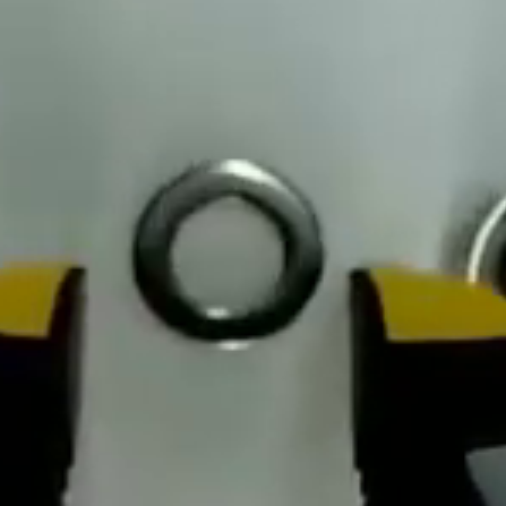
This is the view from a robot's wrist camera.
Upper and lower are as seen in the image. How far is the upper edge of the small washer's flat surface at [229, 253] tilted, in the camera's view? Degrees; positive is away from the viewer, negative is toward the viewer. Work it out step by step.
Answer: Normal (right, down, forward): (0.07, 0.09, -0.99)
Result: -5
